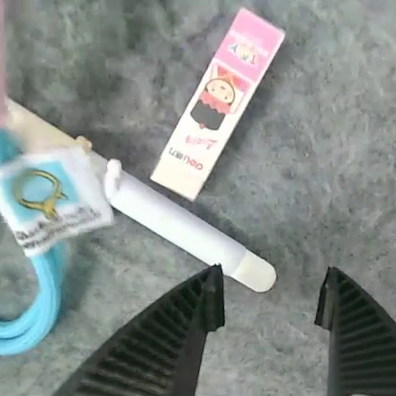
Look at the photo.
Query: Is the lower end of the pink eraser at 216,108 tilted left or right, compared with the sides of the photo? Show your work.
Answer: Ends: lower 170,190; upper 265,19
Result: left
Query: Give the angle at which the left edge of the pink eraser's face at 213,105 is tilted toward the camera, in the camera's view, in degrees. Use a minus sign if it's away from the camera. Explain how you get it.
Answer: Normal (right, down, forward): [-0.04, 0.12, -0.99]
Result: 0
